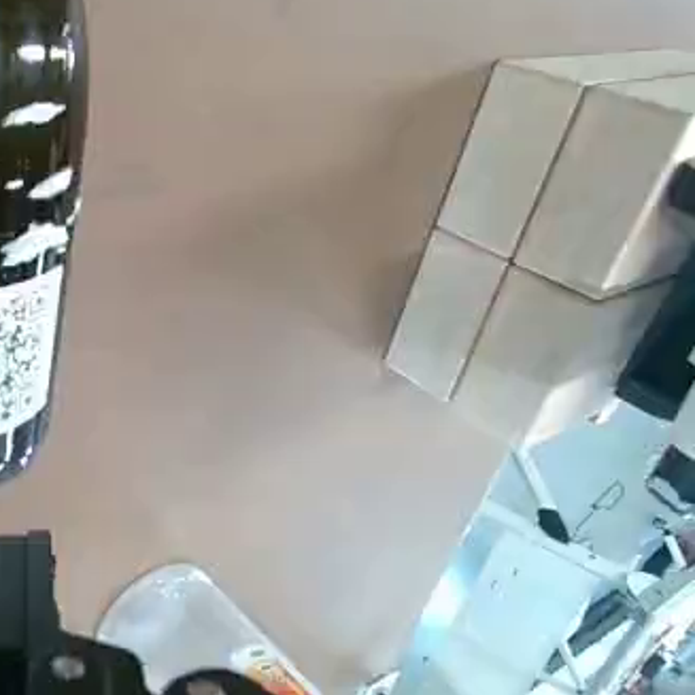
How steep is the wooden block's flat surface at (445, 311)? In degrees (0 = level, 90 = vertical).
89°
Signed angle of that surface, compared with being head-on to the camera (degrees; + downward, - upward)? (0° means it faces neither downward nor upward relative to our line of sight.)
13
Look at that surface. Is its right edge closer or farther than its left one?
closer
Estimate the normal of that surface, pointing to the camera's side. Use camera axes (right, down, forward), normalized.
x=-0.63, y=0.22, z=-0.75
